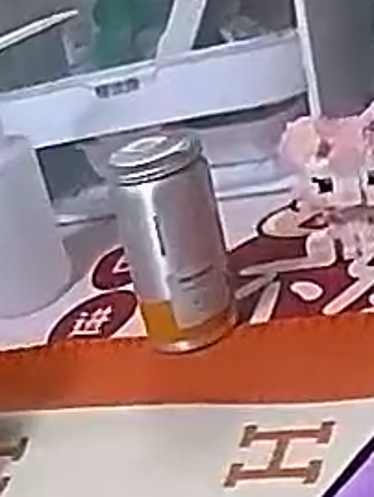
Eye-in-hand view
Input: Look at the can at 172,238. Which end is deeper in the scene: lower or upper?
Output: Lower.
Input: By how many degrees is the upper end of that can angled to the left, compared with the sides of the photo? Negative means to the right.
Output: 13
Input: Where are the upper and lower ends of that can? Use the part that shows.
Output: 150,130 and 198,347
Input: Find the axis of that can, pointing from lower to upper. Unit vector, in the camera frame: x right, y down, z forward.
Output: x=-0.25, y=-0.92, z=-0.29
